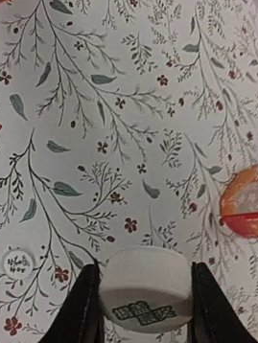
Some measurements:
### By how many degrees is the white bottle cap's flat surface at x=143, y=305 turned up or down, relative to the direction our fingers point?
0°.

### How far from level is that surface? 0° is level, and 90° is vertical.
56°.

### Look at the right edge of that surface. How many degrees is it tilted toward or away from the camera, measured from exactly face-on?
Toward the camera by 4°.

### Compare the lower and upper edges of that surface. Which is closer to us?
The upper edge.

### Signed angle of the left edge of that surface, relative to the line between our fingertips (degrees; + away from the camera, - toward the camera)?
3

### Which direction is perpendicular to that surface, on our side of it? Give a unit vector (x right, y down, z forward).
[-0.08, 0.58, -0.81]

